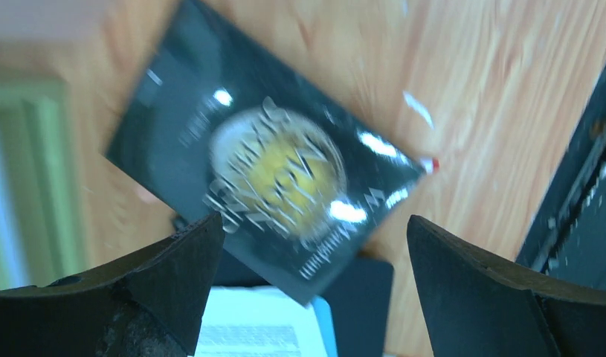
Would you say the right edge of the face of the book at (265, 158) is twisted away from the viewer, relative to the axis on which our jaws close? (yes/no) no
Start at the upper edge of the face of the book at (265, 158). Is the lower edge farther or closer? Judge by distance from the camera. farther
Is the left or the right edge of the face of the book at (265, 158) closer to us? the right edge
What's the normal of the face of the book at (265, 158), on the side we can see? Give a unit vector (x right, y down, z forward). (-0.21, 0.23, -0.95)
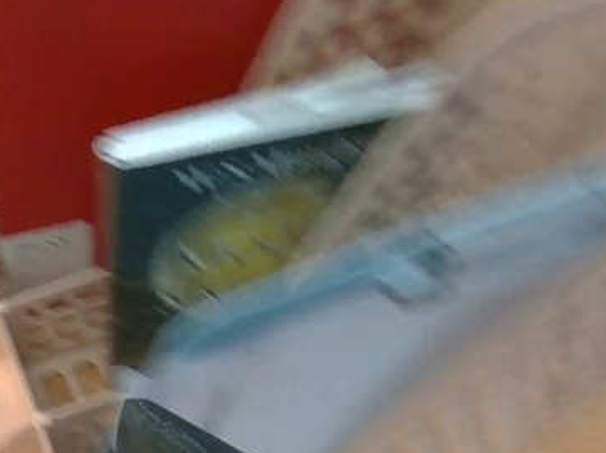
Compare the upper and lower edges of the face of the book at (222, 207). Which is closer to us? the upper edge
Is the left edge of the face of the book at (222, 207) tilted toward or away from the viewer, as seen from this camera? toward the viewer
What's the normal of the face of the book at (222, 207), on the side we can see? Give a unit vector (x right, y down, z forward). (0.35, 0.73, -0.59)
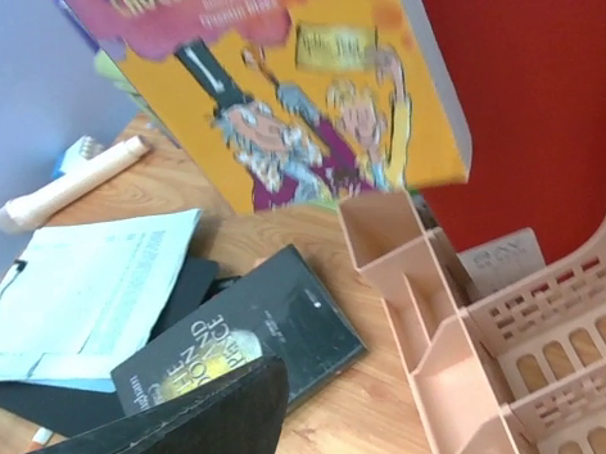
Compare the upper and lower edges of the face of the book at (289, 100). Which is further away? the lower edge
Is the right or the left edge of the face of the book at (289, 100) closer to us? the right edge
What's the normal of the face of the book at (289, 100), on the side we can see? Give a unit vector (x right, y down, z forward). (-0.29, 0.69, -0.67)
